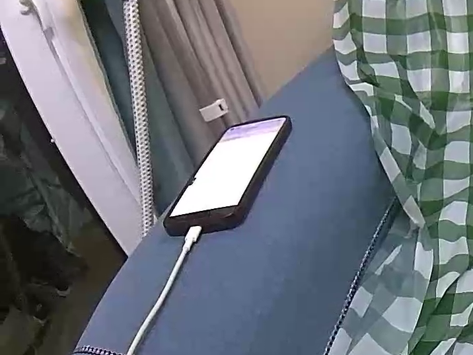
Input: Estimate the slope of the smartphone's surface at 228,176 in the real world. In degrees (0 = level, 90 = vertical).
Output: 8 degrees
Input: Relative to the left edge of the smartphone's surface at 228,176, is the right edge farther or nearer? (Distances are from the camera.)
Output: Nearer
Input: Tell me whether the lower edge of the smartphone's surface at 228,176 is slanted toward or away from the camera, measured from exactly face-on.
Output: Toward
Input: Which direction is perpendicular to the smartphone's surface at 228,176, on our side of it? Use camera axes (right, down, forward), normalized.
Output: (-0.34, -0.82, -0.46)
